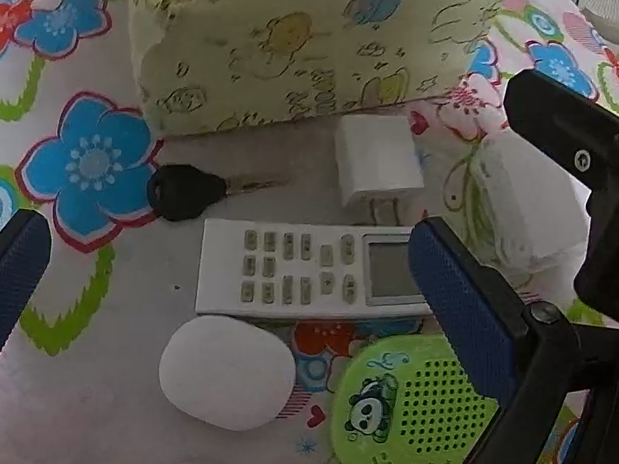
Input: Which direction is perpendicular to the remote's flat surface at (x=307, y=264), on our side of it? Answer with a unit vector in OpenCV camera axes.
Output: (0.21, -0.37, -0.90)
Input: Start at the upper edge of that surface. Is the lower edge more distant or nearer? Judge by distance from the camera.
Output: Nearer
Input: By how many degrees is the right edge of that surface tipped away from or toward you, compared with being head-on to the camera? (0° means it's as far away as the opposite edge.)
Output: Away by 13 deg
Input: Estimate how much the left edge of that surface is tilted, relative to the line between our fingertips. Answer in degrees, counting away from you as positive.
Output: -2
